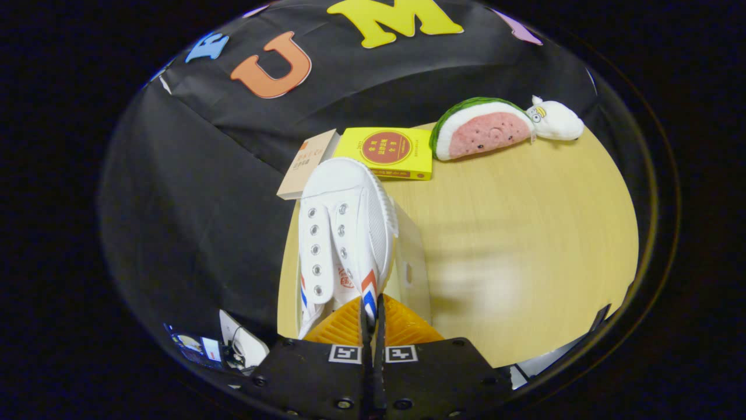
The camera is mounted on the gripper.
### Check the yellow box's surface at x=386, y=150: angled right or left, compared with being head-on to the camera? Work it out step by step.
Normal (right, down, forward): x=-0.20, y=-0.38, z=-0.90
Result: left

